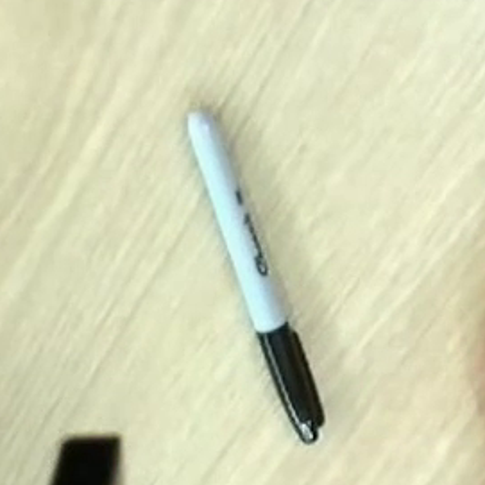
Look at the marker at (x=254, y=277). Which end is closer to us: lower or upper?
Upper.
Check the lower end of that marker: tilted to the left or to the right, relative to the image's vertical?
Right.
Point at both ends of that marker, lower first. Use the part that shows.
(x=314, y=442) and (x=193, y=111)
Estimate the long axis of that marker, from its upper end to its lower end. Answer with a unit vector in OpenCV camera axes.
(0.34, 0.91, 0.23)
